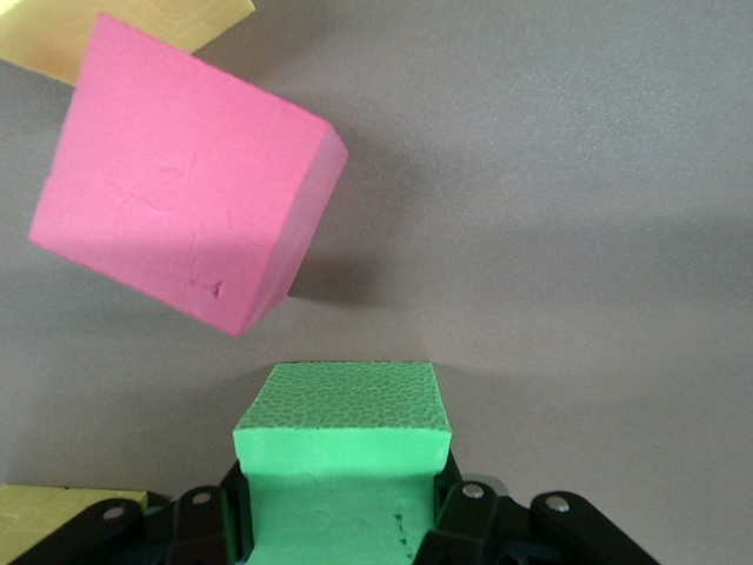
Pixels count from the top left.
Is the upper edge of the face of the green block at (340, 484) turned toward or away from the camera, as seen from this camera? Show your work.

Normal (right, down, forward): (-0.01, 0.14, -0.99)
Result: toward the camera

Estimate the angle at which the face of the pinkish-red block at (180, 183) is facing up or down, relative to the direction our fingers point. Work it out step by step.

Normal (right, down, forward): (-0.03, 0.17, -0.99)
Fingers: (0.00, -0.11, 0.99)
Result: down by 3 degrees

